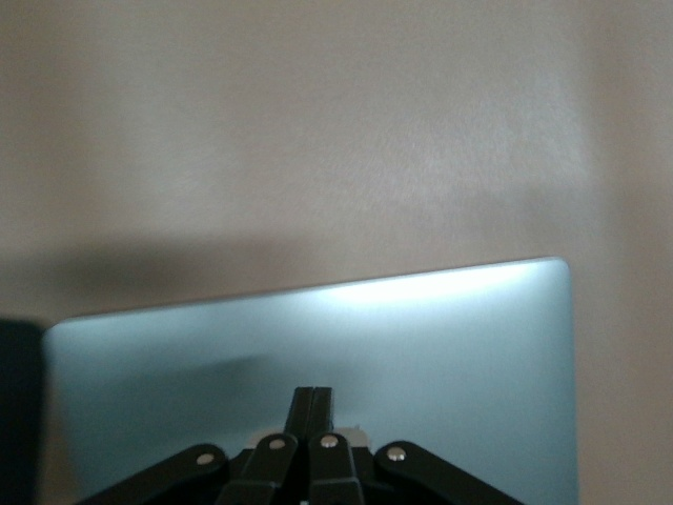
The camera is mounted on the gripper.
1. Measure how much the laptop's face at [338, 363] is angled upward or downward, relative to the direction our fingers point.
0 degrees
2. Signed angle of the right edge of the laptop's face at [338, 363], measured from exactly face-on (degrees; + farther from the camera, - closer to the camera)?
8
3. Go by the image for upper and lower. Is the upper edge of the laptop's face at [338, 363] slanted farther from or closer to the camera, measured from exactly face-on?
closer
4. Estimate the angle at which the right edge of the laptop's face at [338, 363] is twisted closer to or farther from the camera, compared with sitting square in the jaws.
farther by 8 degrees
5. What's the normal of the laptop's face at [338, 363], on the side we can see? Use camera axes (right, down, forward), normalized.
[0.12, 0.08, -0.99]
